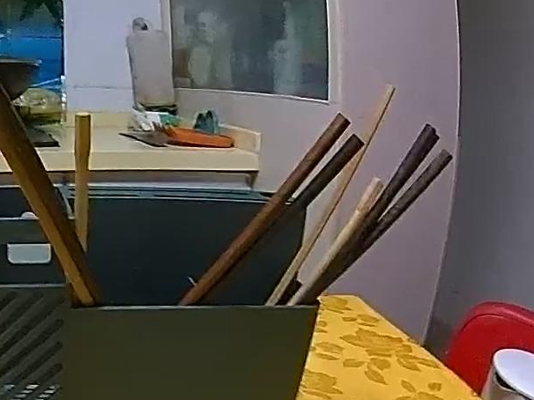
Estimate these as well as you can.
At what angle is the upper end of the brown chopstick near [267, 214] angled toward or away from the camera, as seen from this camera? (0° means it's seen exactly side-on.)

Toward by 7 deg

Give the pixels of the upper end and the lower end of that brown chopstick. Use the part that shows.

[344, 117] and [183, 308]

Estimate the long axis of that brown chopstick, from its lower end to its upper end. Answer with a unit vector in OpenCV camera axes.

[0.66, -0.75, -0.09]

